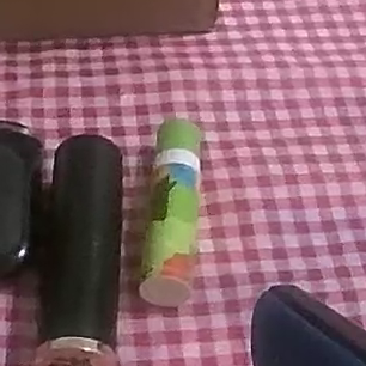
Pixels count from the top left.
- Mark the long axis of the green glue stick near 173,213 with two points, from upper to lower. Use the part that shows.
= 181,118 and 163,307
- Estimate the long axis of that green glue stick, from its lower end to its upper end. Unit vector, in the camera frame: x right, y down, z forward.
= (0.06, -0.76, 0.65)
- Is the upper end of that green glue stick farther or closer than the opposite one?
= Farther.
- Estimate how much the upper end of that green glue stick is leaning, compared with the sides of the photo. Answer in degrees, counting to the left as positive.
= -6
